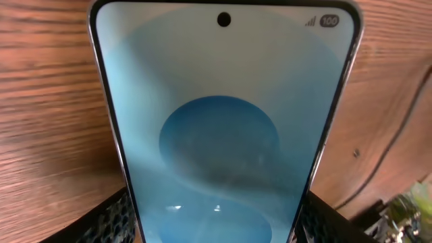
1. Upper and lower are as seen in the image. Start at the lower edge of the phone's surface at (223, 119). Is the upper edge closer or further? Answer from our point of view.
closer
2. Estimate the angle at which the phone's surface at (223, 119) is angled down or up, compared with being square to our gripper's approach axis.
down by 2°
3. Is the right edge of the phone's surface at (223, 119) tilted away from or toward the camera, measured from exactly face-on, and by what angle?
away by 2°
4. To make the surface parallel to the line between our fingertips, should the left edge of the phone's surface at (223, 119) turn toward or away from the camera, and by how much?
0°
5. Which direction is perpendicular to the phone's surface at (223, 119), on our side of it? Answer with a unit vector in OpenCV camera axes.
(0.00, 0.46, -0.89)
